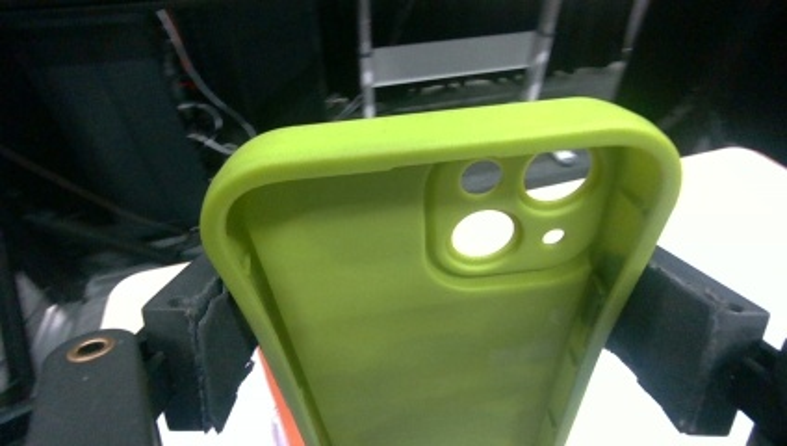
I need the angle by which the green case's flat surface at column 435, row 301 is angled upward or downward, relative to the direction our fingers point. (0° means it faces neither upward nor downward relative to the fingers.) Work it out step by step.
Normal (right, down, forward): (0.06, 0.54, -0.84)
Fingers: (0.00, -0.32, 0.95)
Result: 14° downward
